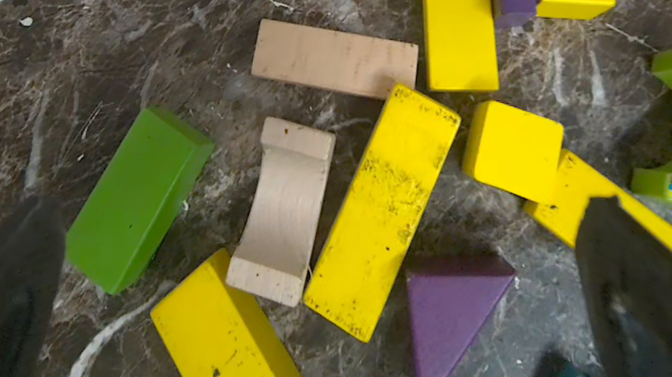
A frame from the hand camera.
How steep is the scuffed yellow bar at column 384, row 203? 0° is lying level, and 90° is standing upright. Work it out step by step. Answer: Ends: lower column 335, row 327; upper column 426, row 95
Axis, upper to lower (right, down, forward): (-0.42, 0.87, 0.26)
Up: (-0.06, 0.09, -0.99)
Result: 9°
